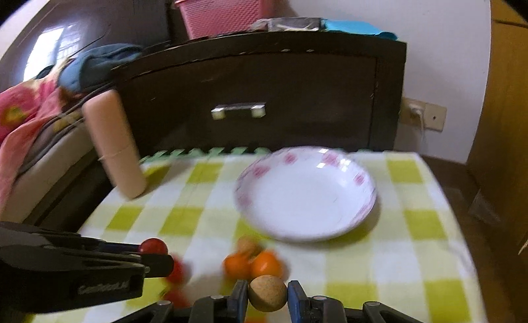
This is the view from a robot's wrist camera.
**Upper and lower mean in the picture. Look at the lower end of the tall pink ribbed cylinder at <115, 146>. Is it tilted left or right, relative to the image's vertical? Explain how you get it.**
Ends: lower <136, 197>; upper <97, 95>
Result: Right

